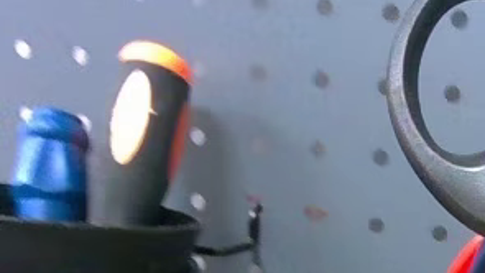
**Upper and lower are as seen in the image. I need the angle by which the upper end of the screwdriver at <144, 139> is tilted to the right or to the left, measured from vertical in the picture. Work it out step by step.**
Ends: upper <160, 44>; lower <130, 230>
Result: 9° to the right.

